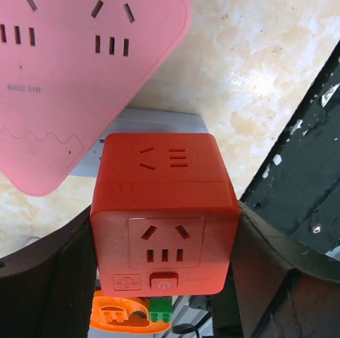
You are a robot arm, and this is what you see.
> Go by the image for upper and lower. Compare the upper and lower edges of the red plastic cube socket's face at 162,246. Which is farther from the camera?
lower
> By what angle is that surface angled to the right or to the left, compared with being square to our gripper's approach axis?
right by 5 degrees
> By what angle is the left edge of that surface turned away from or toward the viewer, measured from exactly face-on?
toward by 5 degrees
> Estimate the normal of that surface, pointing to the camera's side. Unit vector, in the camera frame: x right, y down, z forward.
(0.08, 0.49, -0.87)
